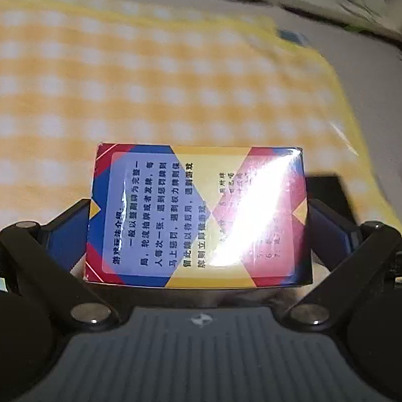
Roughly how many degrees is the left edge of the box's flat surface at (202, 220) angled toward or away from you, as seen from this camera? 1° toward
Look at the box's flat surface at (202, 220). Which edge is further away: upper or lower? upper
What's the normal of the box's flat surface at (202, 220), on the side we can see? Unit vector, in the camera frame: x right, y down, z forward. [0.01, -0.26, -0.97]
